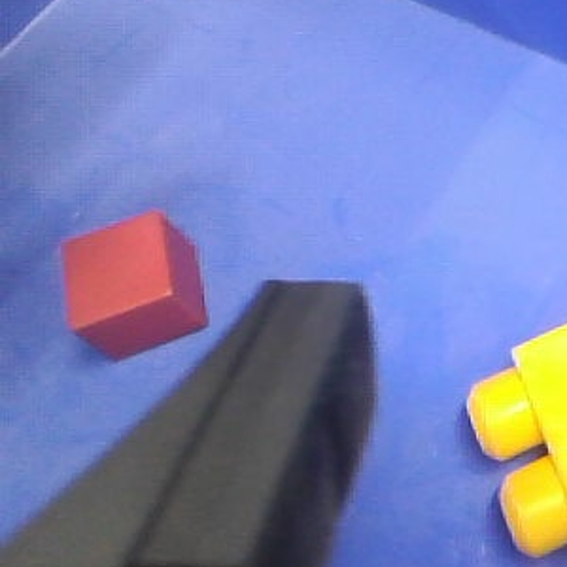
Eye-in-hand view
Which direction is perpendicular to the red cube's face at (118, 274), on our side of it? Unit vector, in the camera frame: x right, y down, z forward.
(-0.28, -0.35, -0.89)

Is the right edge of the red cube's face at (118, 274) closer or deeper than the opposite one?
Closer

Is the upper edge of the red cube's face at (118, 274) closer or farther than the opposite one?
Farther

